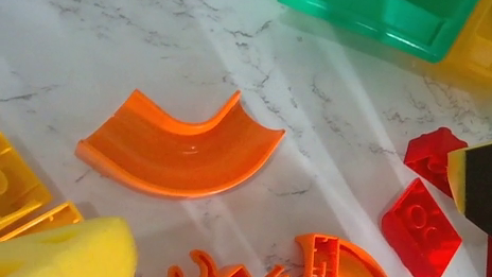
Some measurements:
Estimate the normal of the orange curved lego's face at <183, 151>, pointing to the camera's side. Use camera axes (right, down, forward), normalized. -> x=0.39, y=-0.42, z=-0.82
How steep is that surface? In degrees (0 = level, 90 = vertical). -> 10°
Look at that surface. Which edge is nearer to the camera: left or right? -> left
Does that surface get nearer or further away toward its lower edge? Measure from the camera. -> nearer
